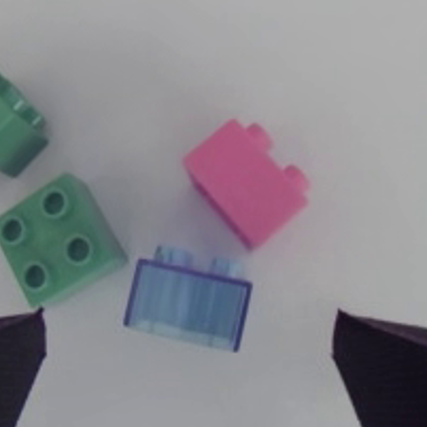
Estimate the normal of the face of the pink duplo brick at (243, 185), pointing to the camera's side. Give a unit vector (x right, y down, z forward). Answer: x=-0.05, y=-0.12, z=-0.99
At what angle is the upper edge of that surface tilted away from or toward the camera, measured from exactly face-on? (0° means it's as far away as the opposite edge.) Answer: 10° away from the camera
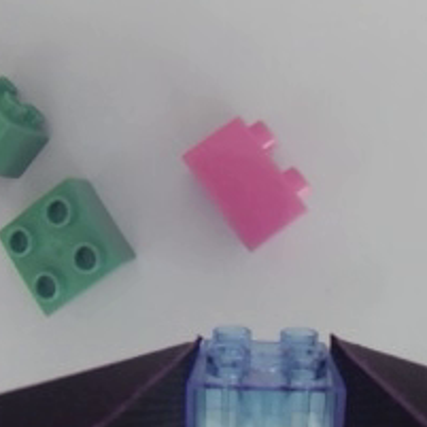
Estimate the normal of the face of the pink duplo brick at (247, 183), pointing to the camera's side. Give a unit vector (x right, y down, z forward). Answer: x=-0.09, y=-0.01, z=-1.00
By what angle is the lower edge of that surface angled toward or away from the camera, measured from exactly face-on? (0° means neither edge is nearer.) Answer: 4° toward the camera
